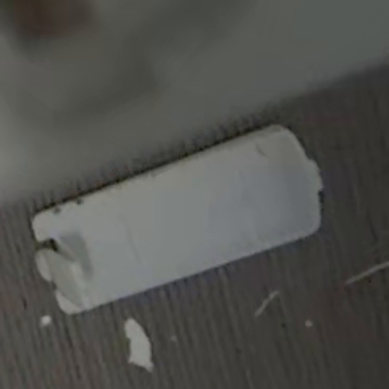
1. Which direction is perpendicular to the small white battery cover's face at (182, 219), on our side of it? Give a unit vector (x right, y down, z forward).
[0.45, 0.44, -0.78]
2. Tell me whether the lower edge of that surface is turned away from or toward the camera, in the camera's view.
Away from the camera
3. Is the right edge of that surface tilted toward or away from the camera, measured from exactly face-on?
Away from the camera
